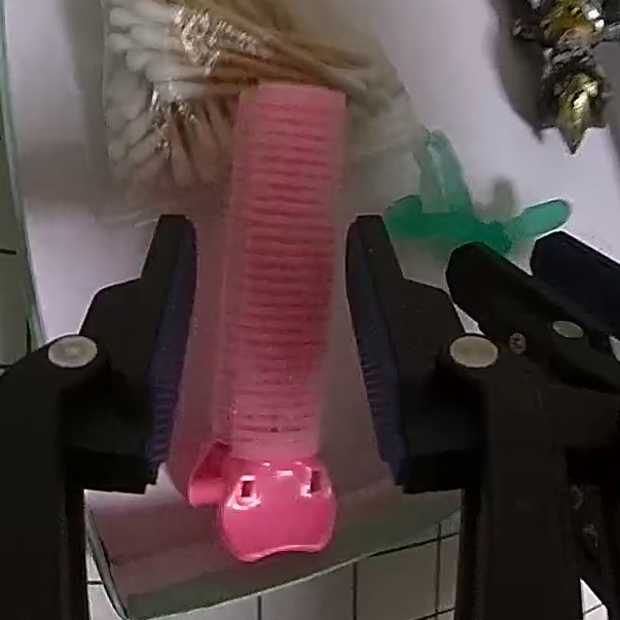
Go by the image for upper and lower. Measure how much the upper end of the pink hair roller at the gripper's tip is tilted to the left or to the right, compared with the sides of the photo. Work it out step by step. Ends: upper (301, 83); lower (251, 562)
Result: 6 deg right
